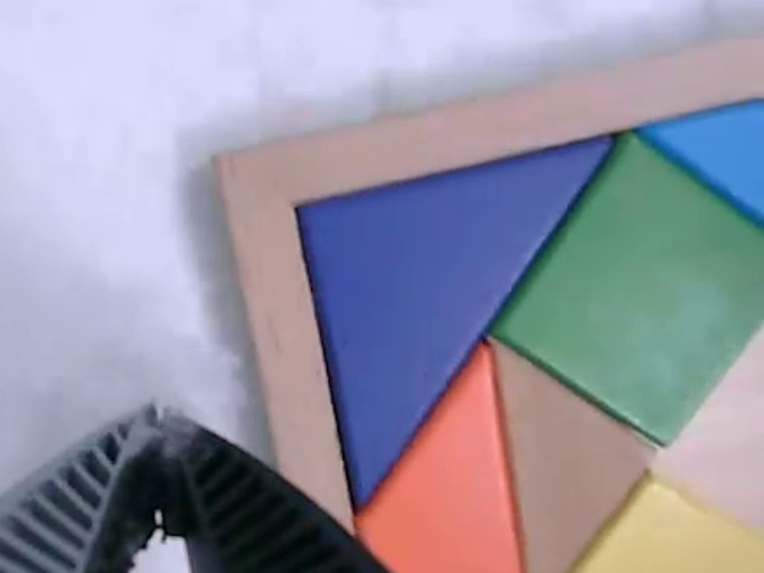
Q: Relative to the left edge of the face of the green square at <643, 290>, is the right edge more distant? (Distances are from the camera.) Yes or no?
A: yes
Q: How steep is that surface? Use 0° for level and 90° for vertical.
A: 4°
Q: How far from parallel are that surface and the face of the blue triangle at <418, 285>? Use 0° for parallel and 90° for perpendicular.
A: 4°
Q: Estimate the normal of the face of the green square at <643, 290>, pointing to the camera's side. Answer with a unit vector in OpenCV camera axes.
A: x=0.29, y=0.25, z=-0.92
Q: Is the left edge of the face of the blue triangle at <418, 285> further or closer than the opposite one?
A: closer
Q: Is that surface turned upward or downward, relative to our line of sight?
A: downward
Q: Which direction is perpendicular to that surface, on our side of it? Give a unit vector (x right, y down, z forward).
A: x=0.25, y=0.19, z=-0.95
